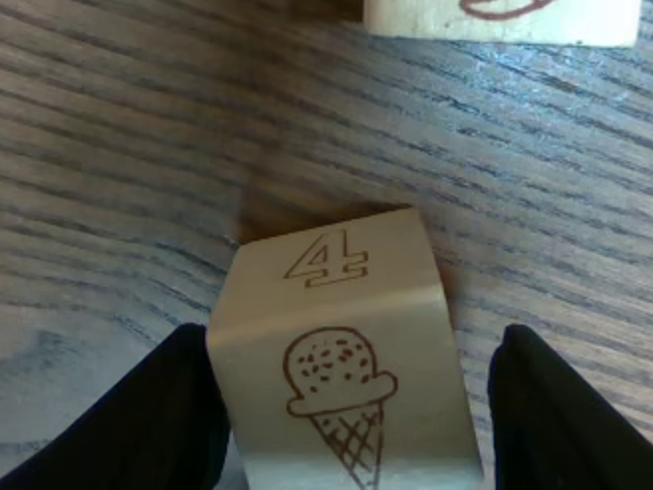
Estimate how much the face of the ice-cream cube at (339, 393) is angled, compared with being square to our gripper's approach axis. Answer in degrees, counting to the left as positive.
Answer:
1
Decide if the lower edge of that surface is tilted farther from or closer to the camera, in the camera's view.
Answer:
Farther
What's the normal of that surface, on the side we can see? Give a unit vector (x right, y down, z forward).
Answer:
[-0.04, 0.34, -0.94]
